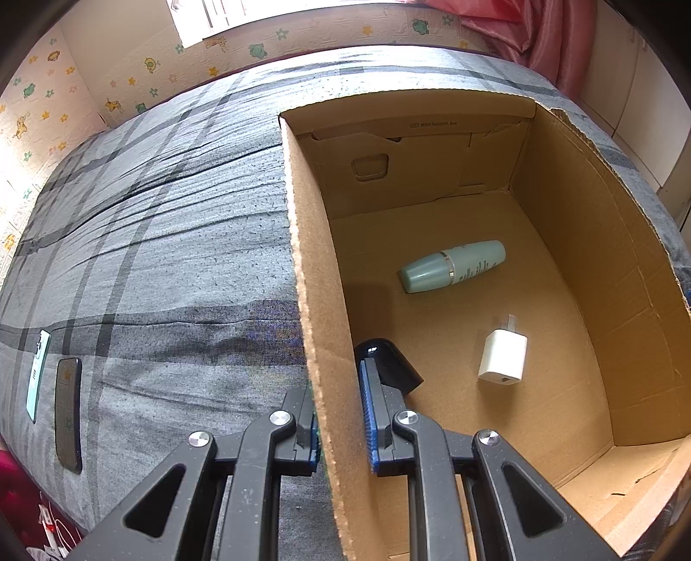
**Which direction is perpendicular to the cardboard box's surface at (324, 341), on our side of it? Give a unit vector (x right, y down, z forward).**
x=0.92, y=-0.32, z=-0.21

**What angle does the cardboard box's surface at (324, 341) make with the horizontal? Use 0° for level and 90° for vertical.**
76 deg.

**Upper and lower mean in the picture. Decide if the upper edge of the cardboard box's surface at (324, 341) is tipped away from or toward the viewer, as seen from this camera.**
Away from the viewer.

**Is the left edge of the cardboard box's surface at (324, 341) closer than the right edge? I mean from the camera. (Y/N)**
Y

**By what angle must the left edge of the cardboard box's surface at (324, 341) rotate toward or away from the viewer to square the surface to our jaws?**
Turn it 66 deg away from the viewer.

